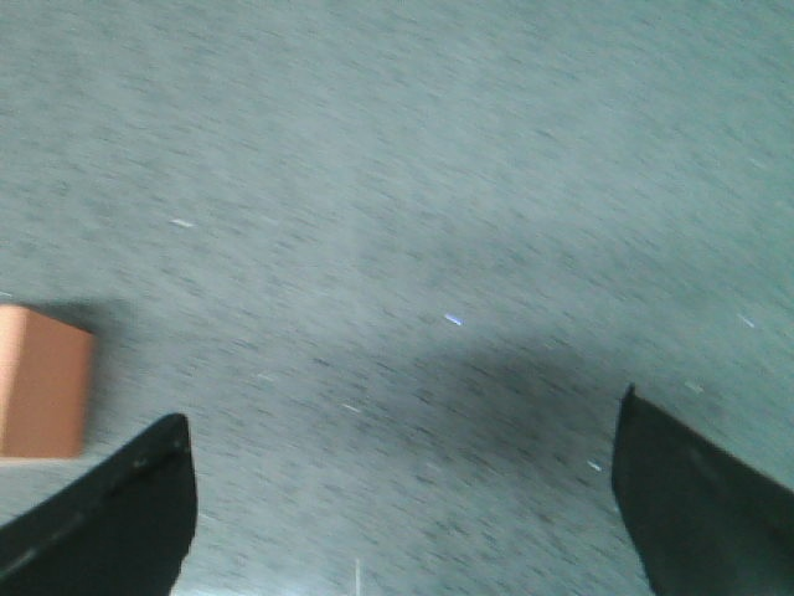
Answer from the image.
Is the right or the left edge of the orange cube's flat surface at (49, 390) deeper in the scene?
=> The right edge.
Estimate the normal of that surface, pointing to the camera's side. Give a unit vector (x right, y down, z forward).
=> [1.00, -0.01, 0.02]
